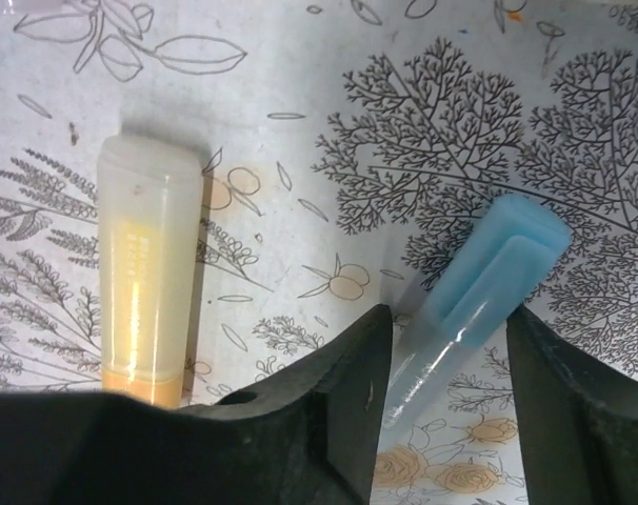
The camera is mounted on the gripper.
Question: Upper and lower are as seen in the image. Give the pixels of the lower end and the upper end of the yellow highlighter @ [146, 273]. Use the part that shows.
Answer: [140, 412] and [153, 138]

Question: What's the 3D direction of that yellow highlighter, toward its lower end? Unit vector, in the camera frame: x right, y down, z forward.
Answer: [-0.22, 0.79, 0.57]

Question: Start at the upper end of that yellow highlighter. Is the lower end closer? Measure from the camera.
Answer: no

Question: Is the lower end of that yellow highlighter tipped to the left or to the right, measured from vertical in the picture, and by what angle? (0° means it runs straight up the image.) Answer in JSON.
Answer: {"direction": "left", "degrees": 3}

